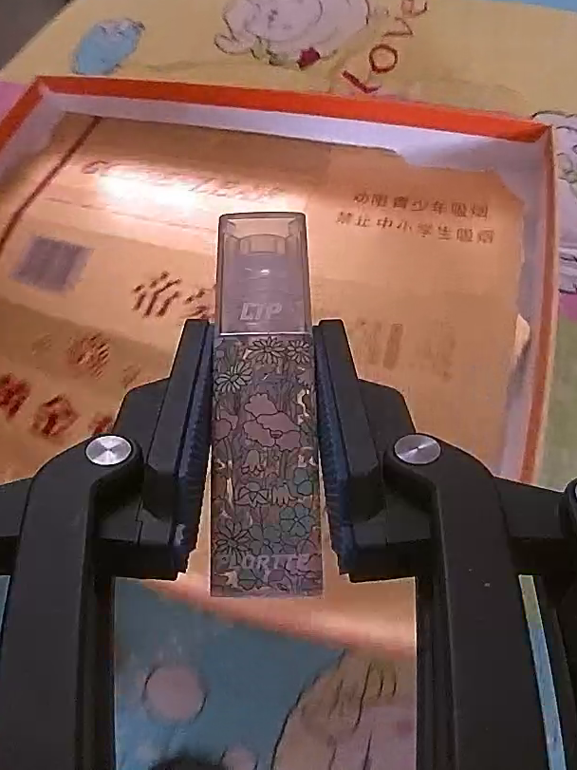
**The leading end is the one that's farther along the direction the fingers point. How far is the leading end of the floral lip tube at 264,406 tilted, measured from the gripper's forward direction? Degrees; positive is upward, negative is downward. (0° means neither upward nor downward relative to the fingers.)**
35

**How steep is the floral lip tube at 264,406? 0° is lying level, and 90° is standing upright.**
3°

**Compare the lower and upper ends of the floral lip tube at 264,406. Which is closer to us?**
lower

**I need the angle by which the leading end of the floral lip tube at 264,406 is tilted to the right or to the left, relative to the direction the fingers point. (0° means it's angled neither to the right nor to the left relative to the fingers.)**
2° left

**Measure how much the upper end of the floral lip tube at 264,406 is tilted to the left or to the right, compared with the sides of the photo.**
2° left

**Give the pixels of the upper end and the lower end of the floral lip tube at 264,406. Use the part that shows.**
258,212 and 271,596

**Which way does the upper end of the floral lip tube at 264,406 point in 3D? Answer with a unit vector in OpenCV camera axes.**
(-0.05, -0.94, 0.34)

